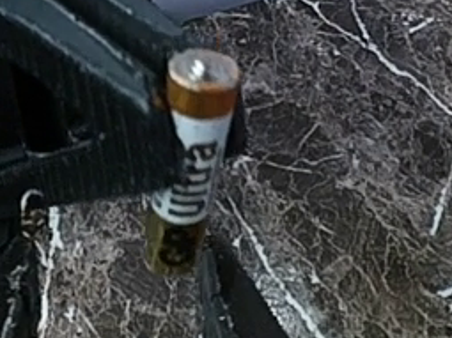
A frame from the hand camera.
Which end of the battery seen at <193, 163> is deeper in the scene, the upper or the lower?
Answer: The lower end.
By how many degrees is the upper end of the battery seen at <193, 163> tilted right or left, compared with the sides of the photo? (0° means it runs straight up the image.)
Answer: 12° right.
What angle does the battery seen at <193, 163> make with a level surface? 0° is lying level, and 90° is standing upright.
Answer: 73°.
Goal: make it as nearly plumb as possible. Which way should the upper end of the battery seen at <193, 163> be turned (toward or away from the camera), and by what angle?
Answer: Turn it 7° toward the camera.
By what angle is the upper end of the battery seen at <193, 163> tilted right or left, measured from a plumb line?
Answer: 16° right.
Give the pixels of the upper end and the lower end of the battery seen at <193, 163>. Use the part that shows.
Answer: <215, 51> and <168, 275>
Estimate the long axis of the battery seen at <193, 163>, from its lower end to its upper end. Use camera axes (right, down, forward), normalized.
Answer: (0.18, -0.74, -0.65)
